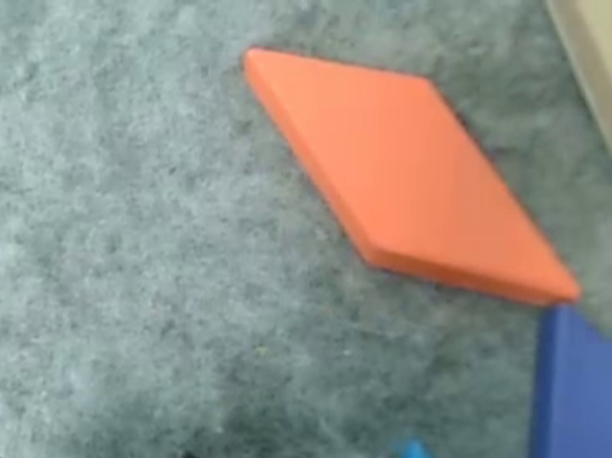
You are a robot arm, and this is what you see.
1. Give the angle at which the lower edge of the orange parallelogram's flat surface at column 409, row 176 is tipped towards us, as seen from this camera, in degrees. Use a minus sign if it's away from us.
27
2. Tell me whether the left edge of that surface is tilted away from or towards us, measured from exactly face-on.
towards
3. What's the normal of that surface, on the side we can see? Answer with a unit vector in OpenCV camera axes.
[0.08, -0.39, -0.92]
